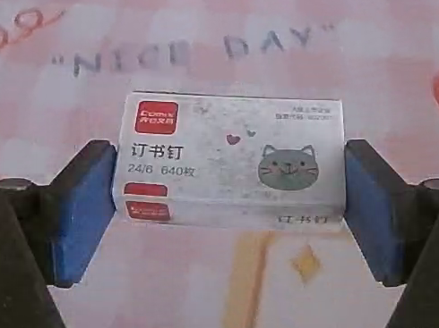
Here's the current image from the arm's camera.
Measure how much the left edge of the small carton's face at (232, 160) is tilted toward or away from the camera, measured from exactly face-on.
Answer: 4° away
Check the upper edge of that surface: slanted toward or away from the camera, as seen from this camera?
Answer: away
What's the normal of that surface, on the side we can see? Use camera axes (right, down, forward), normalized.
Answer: x=-0.08, y=-0.51, z=-0.85
